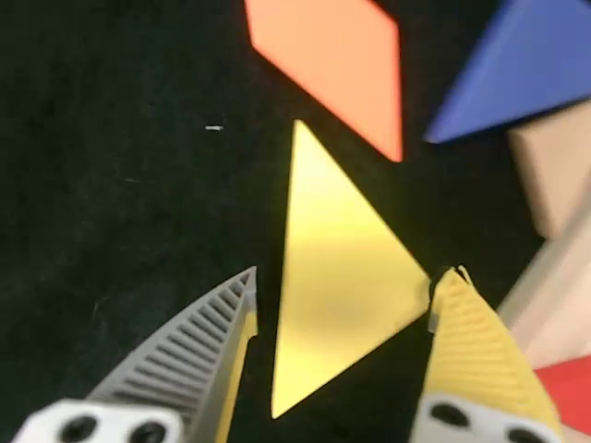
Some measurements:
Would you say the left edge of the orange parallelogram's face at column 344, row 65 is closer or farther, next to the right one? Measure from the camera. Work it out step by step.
Normal (right, down, forward): (0.08, 0.35, -0.93)
Result: Closer.
